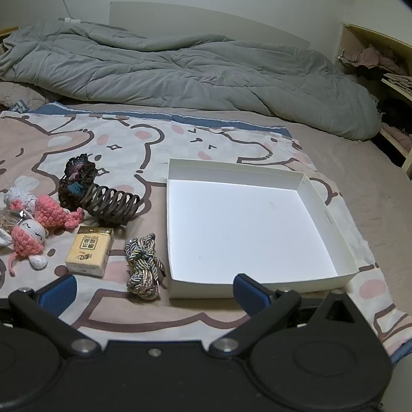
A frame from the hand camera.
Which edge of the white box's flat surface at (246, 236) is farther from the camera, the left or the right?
right
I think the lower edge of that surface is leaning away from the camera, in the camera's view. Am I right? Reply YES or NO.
NO
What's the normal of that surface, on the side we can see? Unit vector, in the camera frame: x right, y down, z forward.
[0.19, -0.72, -0.66]
